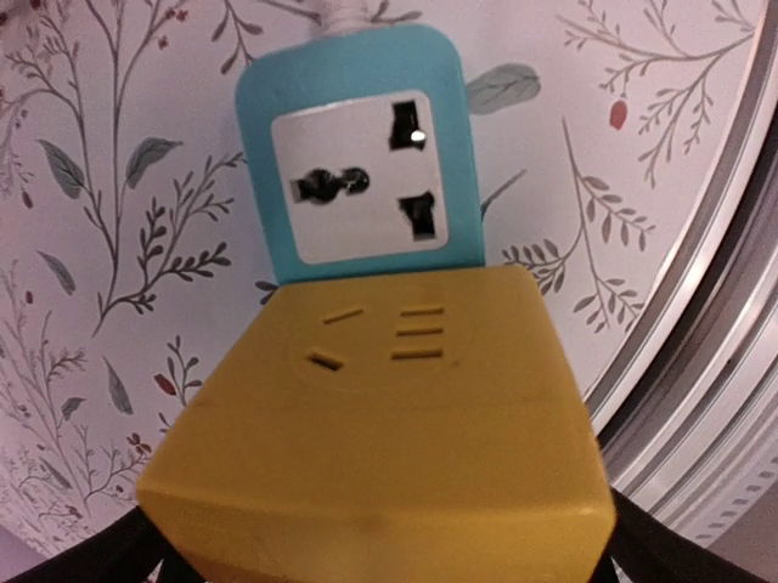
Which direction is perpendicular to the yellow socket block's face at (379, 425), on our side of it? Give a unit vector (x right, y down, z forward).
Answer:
[-0.15, -0.89, -0.43]
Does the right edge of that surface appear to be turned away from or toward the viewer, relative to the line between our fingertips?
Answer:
toward
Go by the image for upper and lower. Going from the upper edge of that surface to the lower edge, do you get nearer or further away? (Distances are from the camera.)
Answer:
nearer
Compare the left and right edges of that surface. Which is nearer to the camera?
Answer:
right
